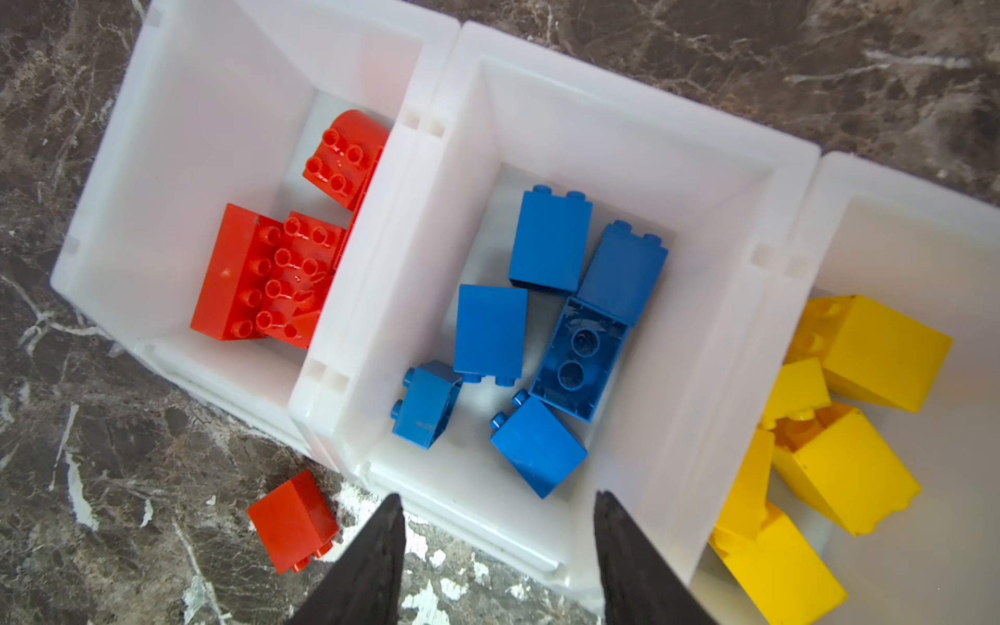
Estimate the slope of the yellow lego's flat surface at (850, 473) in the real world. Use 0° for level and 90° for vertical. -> 1 degree
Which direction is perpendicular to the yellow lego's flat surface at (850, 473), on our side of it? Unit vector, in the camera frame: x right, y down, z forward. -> [-0.11, -0.01, -0.99]
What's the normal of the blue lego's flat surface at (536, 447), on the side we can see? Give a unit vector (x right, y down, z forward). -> [-0.08, -0.01, -1.00]
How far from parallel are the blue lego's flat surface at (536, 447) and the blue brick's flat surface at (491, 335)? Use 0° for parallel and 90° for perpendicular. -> 1 degree
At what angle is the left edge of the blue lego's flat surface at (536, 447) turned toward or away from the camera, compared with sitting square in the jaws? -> 6 degrees away from the camera
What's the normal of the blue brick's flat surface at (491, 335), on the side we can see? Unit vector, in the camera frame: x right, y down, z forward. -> [-0.11, 0.00, -0.99]
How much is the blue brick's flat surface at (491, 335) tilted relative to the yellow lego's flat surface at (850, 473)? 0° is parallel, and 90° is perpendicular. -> 1 degree
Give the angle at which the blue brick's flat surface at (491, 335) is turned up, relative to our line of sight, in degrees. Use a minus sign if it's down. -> -3
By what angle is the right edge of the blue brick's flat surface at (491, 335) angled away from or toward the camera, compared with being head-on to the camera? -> 8 degrees toward the camera
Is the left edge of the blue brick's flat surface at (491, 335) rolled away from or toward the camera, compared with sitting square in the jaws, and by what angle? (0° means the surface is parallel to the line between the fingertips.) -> 7 degrees away from the camera
